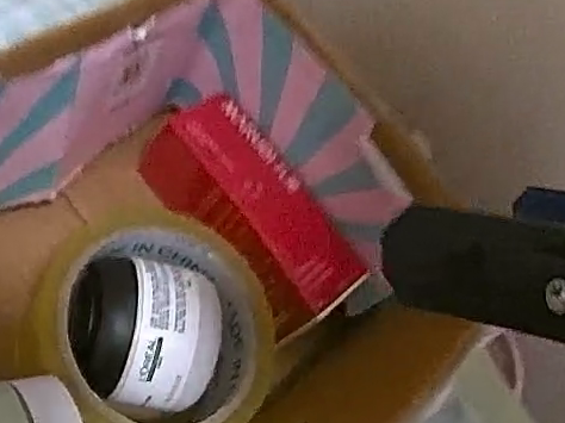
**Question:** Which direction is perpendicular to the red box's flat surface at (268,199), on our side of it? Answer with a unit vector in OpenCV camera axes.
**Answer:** x=0.44, y=-0.44, z=-0.78

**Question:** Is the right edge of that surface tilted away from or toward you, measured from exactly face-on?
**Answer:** Away.

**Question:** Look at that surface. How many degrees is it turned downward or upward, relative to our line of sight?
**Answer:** 30° up.

